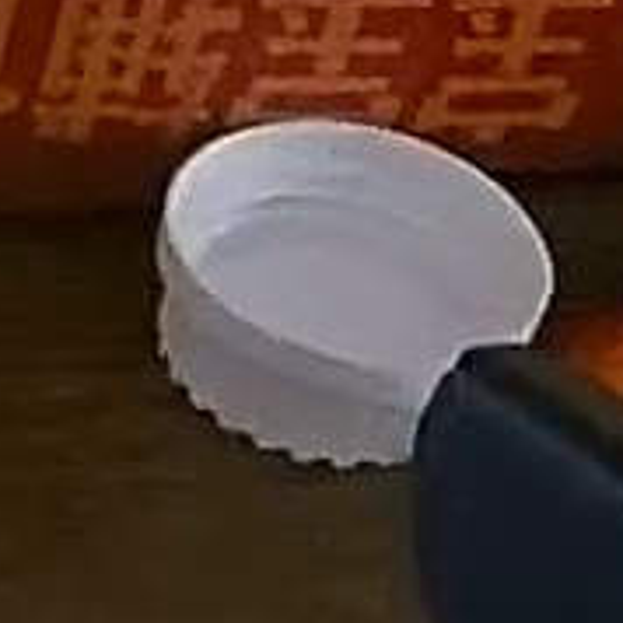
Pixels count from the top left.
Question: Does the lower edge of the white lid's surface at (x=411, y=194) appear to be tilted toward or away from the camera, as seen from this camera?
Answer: toward

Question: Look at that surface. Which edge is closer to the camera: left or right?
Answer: left

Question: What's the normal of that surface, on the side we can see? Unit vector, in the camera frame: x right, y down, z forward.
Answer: (0.27, -0.64, -0.72)

